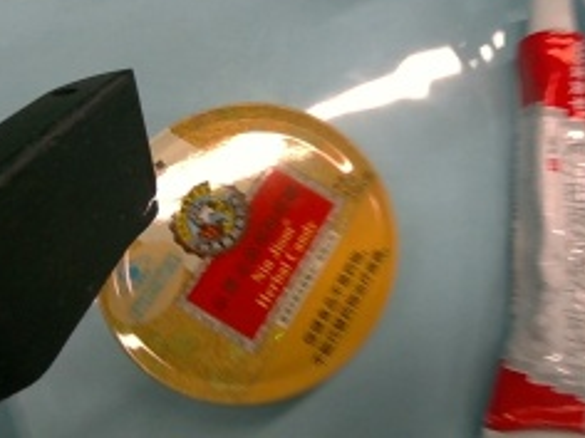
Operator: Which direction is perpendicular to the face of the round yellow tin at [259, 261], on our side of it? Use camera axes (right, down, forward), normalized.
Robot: [-0.02, -0.12, -0.99]
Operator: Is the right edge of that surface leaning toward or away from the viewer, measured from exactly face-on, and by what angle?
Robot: Toward by 4°
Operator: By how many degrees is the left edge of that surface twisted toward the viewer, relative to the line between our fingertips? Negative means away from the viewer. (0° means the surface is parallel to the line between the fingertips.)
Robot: 8
